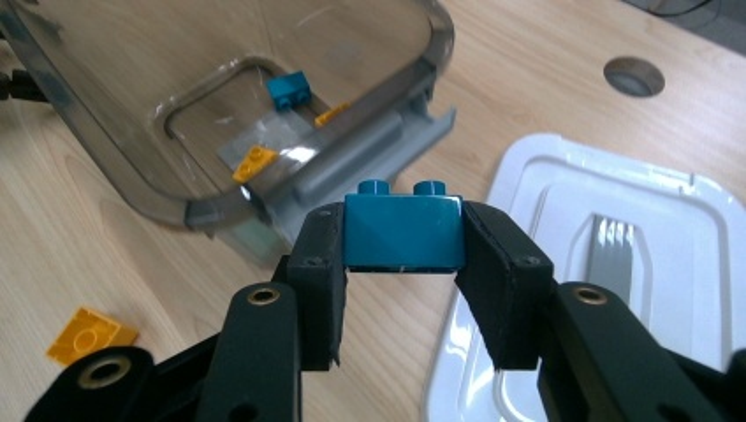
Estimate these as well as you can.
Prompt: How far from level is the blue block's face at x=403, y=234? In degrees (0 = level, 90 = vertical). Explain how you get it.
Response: Normal (right, down, forward): [-0.03, -0.21, -0.98]
Up: [-0.02, -0.45, -0.89]
Result: 14°

